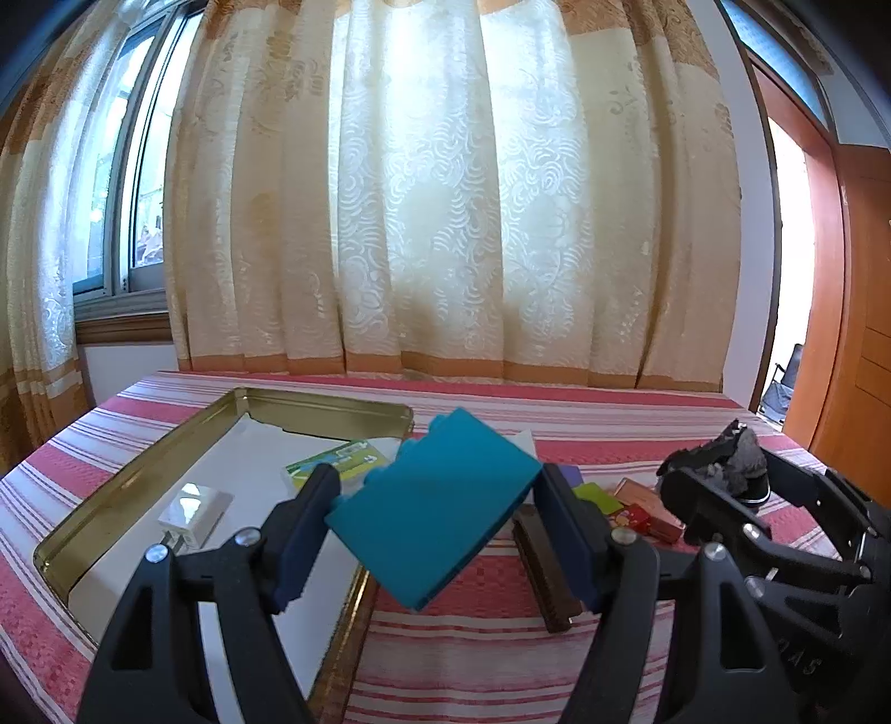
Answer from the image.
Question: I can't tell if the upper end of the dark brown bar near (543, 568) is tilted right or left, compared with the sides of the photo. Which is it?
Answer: Left

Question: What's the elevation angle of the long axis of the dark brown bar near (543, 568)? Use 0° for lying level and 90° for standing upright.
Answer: 4 deg

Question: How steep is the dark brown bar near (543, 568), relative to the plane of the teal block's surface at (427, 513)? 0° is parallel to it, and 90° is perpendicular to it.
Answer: 23 deg

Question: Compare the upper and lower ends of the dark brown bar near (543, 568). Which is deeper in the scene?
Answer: The upper end

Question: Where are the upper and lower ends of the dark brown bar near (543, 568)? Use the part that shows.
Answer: (519, 505) and (565, 631)

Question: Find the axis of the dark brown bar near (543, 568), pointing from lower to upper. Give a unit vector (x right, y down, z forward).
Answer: (-0.11, -0.35, 0.93)

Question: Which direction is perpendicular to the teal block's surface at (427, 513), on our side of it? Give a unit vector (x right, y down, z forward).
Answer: (0.02, -0.72, -0.70)

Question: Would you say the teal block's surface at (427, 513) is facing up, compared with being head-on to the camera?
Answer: Yep

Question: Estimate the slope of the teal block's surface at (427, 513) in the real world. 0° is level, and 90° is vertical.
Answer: 28 deg

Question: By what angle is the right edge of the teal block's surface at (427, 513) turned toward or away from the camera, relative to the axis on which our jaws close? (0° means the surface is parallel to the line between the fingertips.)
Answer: Toward the camera by 1 deg

